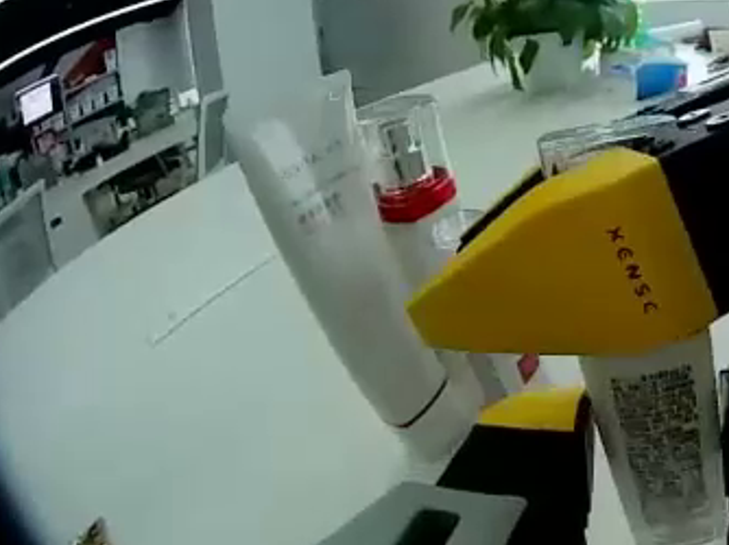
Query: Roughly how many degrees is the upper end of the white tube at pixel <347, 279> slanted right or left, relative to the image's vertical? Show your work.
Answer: Ends: upper <284, 90>; lower <446, 452>
Result: 24 degrees left.
